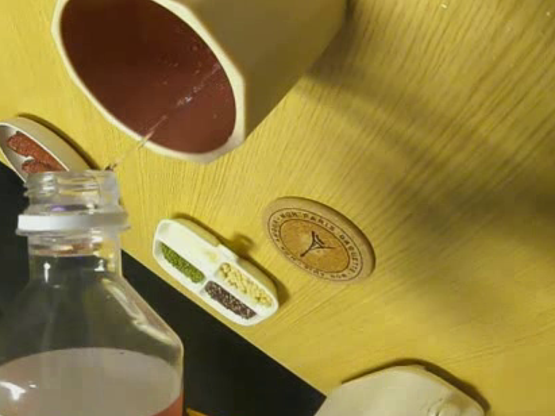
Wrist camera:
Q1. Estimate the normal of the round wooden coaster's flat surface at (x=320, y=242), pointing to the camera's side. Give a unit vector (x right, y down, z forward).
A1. [-0.53, 0.66, -0.53]

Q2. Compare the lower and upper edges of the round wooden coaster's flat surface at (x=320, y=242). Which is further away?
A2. the lower edge

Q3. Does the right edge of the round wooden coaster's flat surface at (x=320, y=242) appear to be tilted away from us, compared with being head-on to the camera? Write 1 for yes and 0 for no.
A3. 0

